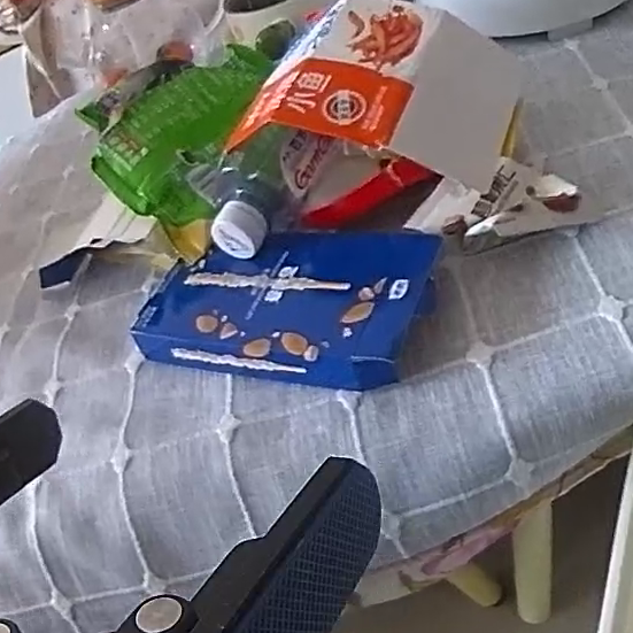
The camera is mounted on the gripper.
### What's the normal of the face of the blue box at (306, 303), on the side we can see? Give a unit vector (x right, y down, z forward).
x=-0.35, y=-0.66, z=-0.66

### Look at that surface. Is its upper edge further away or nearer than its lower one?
further away

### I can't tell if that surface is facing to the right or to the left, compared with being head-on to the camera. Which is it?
left

